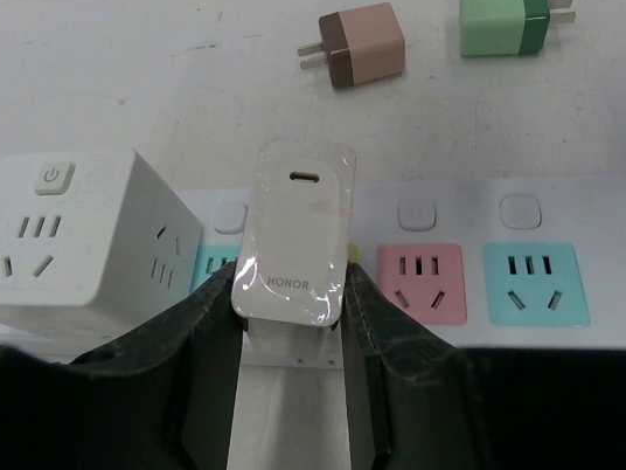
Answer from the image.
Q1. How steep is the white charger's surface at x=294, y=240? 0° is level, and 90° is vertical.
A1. 10°.

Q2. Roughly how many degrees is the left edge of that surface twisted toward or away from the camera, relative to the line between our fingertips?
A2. 1° away from the camera.

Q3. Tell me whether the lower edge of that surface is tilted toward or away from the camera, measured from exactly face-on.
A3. Toward the camera.

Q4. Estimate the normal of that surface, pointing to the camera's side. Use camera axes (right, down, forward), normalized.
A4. (-0.01, -0.40, -0.92)

